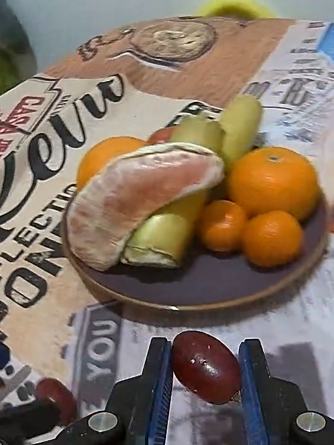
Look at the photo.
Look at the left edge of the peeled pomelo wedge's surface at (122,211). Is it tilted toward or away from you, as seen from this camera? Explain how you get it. Normal (right, down, forward): (-0.15, 0.16, -0.97)
Result: Away
